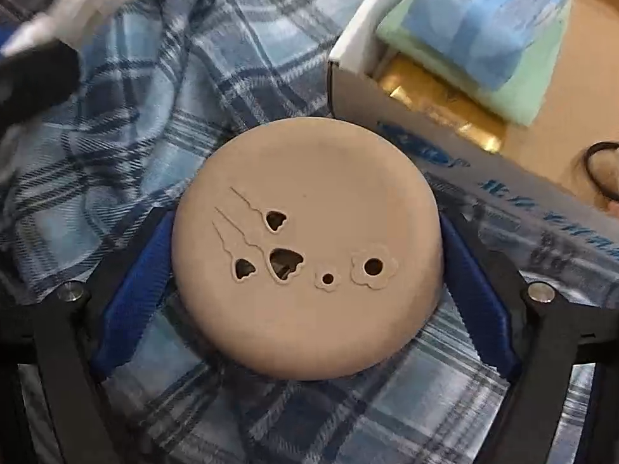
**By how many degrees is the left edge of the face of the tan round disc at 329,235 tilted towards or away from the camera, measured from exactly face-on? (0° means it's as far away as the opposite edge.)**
0 degrees.

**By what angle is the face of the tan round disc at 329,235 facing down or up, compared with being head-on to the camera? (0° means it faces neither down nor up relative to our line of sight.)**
15 degrees up.

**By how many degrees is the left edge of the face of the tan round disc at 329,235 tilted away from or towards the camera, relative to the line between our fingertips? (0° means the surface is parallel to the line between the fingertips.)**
4 degrees away.

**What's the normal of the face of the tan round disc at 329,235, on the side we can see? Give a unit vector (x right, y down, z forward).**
(-0.05, -0.27, -0.96)

